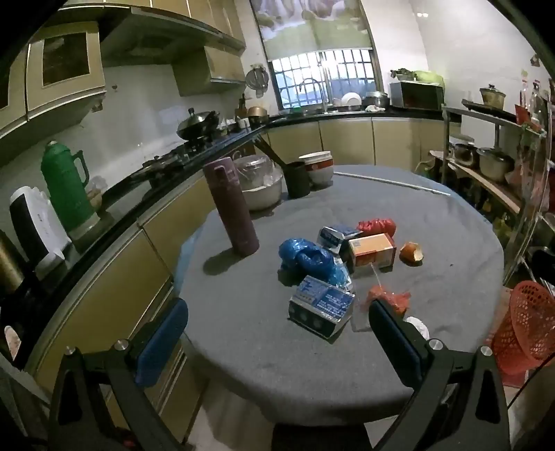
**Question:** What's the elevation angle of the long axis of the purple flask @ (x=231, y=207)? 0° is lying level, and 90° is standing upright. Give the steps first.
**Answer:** Ends: upper (x=215, y=160); lower (x=249, y=255)
Axis, lower to upper (right, down, forward): [-0.21, -0.83, -0.51]
Up: [-0.19, -0.84, -0.51]
Result: 89 deg

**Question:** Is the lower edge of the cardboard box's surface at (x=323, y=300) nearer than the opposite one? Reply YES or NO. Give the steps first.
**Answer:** Normal (right, down, forward): [-0.21, -0.83, -0.52]
Result: YES

